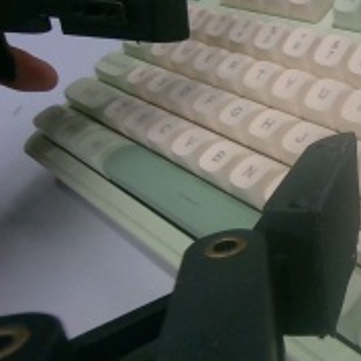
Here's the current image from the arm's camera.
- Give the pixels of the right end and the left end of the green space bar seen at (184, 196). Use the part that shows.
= (250, 231) and (109, 156)
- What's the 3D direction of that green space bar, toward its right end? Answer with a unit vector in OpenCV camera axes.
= [0.49, 0.28, -0.82]
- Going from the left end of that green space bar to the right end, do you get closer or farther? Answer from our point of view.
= closer
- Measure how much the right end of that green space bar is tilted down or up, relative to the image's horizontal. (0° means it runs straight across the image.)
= 28° down
